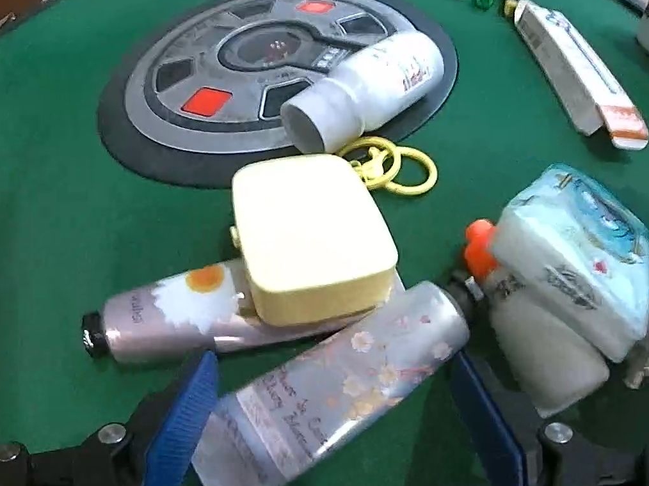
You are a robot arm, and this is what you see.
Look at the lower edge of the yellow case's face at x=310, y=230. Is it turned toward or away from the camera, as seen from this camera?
toward the camera
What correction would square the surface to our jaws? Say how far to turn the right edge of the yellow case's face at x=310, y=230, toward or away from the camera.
turn it toward the camera by 1°
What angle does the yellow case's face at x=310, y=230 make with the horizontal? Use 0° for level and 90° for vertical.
8°
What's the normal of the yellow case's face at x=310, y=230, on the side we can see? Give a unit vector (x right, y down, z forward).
[0.01, -0.62, -0.79]
